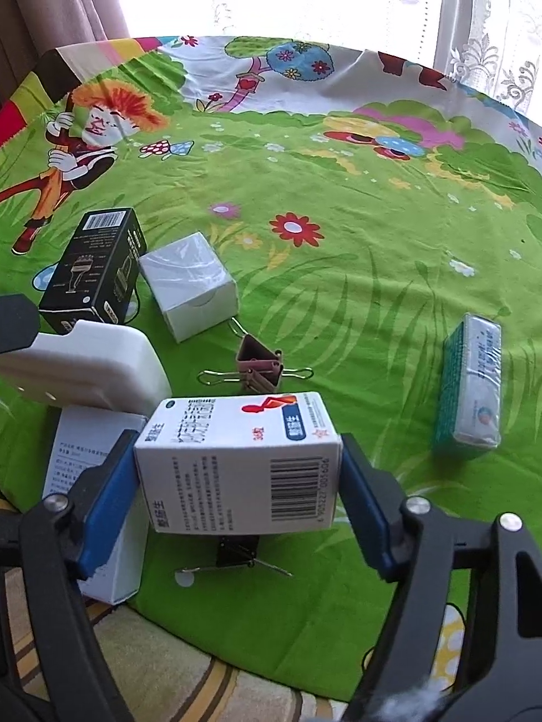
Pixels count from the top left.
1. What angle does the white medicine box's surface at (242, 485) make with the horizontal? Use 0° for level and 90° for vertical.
43 deg.
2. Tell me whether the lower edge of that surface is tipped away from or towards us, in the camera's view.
Away.
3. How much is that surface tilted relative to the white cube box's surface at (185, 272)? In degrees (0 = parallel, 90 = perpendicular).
41 deg.
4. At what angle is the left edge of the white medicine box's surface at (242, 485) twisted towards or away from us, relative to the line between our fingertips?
3 deg away.
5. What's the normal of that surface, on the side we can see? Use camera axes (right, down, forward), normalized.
[0.03, 0.28, -0.96]
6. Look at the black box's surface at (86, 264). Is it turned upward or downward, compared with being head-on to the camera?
Up.
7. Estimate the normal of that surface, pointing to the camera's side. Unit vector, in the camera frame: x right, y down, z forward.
[0.00, -0.46, -0.89]
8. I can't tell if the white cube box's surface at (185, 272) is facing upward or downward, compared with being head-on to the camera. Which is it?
Up.
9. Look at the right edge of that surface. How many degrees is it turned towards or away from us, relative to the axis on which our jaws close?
4 deg towards.
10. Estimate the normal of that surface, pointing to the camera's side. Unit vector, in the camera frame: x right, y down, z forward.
[0.02, -0.41, -0.91]
